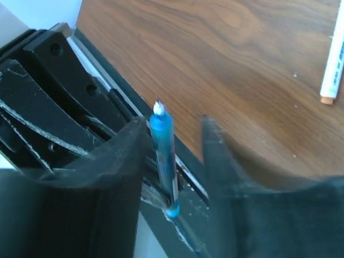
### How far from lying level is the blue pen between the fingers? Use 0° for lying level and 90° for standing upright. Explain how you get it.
Ends: upper (158,100); lower (175,217)
Axis, lower to upper (right, down, forward): x=-0.06, y=-0.58, z=-0.82
Up: x=-0.74, y=0.07, z=-0.67
Result: 33 degrees

